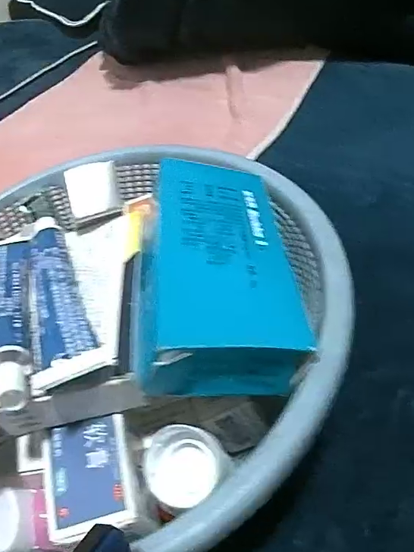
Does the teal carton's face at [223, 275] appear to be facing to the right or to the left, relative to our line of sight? Right.
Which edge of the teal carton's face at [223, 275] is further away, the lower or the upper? Upper.
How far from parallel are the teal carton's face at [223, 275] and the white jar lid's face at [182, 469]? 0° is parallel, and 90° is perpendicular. 27 degrees.
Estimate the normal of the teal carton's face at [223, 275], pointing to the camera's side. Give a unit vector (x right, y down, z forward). x=0.16, y=-0.75, z=-0.64
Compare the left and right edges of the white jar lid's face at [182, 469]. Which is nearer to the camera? Right.
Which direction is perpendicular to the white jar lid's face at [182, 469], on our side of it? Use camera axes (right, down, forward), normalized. x=-0.19, y=-0.51, z=-0.84
